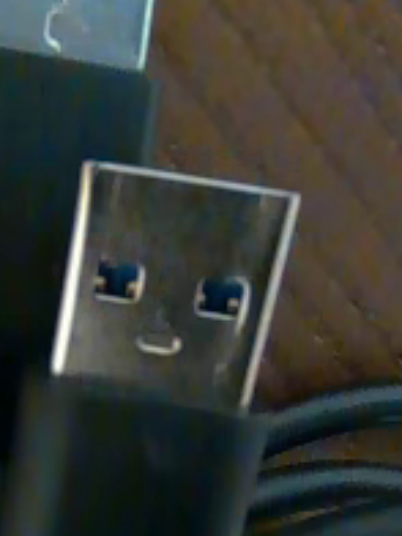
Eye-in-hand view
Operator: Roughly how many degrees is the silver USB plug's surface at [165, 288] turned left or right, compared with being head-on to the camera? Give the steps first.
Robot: Normal (right, down, forward): x=0.18, y=0.02, z=-0.98
Result: Right by 9°.
